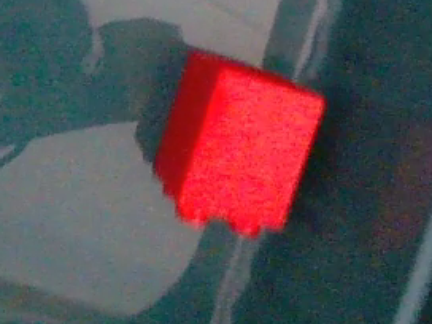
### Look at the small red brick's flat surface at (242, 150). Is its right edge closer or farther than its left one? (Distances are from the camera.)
farther

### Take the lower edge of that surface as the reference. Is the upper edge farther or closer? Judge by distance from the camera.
closer

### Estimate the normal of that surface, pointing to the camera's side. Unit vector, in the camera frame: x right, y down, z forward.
[0.26, 0.32, -0.91]

